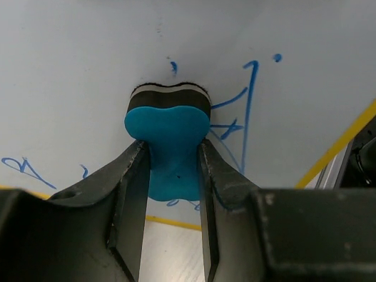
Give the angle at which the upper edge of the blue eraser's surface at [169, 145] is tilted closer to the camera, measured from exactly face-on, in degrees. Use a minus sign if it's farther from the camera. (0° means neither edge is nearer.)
38
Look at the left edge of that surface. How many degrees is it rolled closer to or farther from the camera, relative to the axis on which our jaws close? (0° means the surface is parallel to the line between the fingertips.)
Farther by 2 degrees
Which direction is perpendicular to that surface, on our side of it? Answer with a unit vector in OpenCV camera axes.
x=-0.04, y=0.59, z=-0.80
